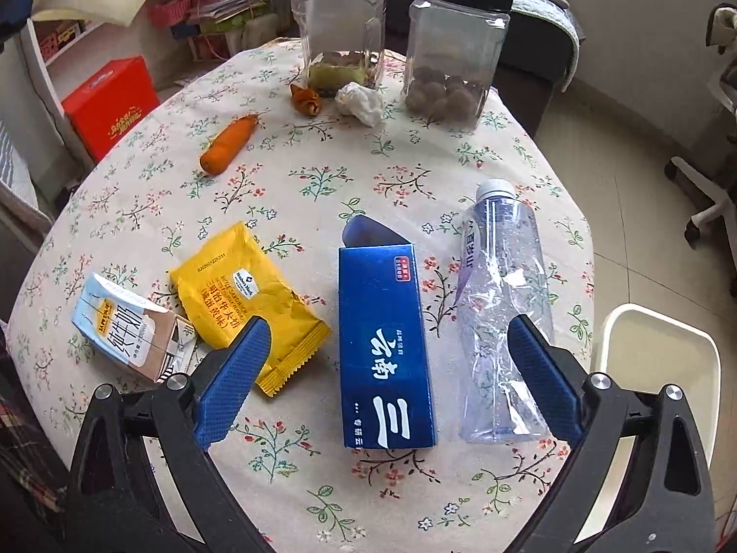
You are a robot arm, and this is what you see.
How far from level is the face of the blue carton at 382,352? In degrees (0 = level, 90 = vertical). 1 degree
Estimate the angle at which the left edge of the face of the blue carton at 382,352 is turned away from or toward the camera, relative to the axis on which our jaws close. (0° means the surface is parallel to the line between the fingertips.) 2 degrees toward the camera
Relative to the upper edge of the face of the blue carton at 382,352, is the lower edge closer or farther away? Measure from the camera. closer
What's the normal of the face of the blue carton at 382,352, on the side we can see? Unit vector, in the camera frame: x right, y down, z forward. [-0.02, -0.41, -0.91]
